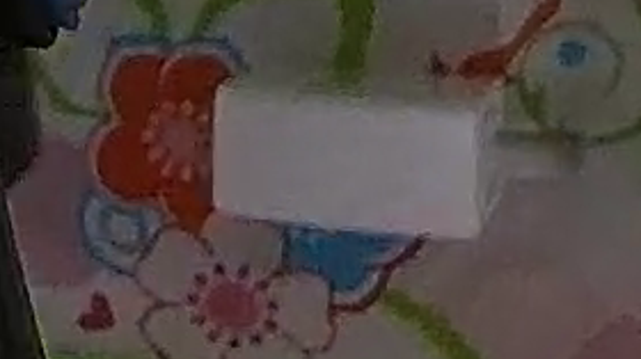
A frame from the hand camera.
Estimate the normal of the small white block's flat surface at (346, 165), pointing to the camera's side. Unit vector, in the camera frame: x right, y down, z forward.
[-0.26, 0.25, -0.93]
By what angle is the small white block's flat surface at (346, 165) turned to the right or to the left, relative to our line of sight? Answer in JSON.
{"direction": "left", "degrees": 14}
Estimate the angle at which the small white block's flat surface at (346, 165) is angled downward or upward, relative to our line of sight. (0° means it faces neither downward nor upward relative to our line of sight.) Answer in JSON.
{"direction": "down", "degrees": 14}
